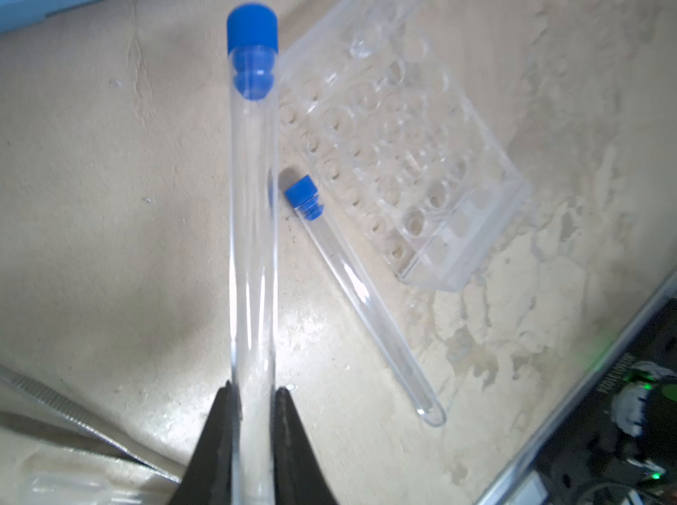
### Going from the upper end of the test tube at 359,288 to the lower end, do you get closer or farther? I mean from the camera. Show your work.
Ends: lower 442,424; upper 294,183
Axis, upper to lower (right, down, forward): (0.50, 0.79, 0.34)
Result: farther

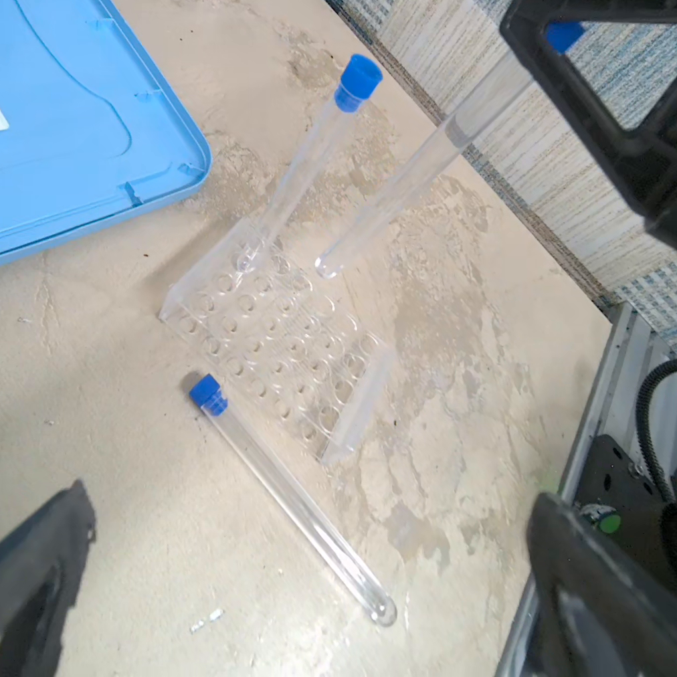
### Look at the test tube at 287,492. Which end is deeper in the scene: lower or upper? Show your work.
Ends: upper 196,384; lower 395,620
Axis, lower to upper (right, down, forward): (-0.68, -0.72, -0.10)
Result: the lower end

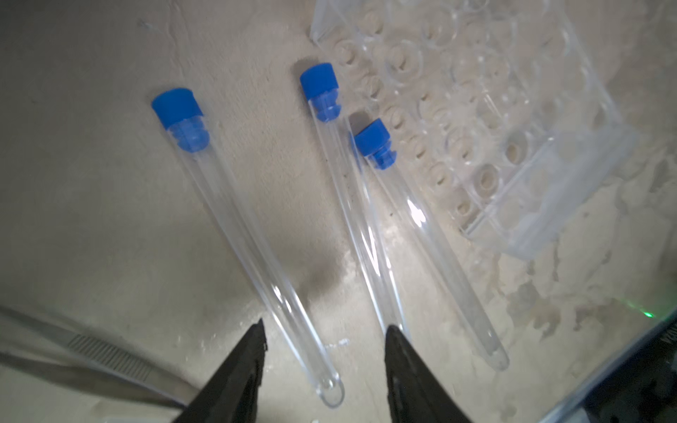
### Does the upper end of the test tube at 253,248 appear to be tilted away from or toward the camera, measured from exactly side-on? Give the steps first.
Ends: upper 166,91; lower 339,404
Axis, lower to upper (right, down, forward): (-0.42, -0.87, -0.27)
Result: toward the camera

